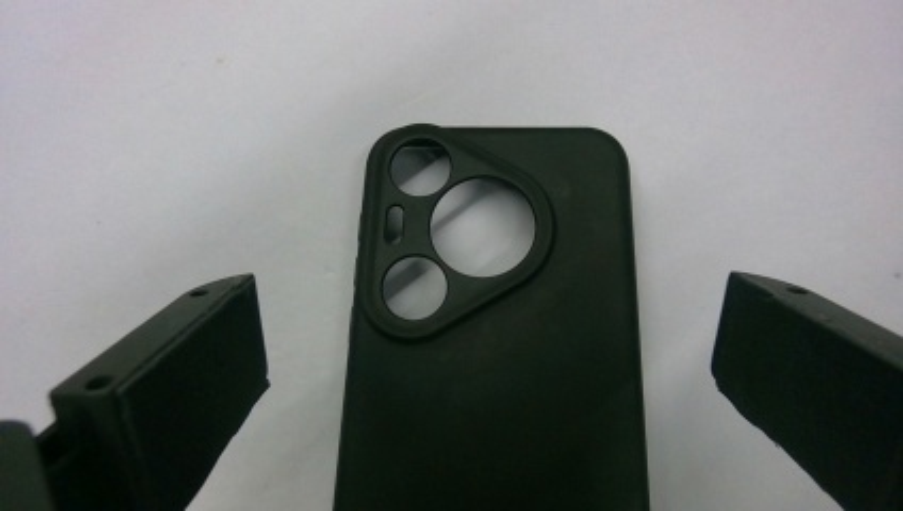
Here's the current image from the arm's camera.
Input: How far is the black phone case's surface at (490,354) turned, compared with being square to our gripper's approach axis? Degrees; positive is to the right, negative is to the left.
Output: -5
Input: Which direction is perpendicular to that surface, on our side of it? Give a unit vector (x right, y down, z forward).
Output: x=-0.07, y=-0.27, z=-0.96
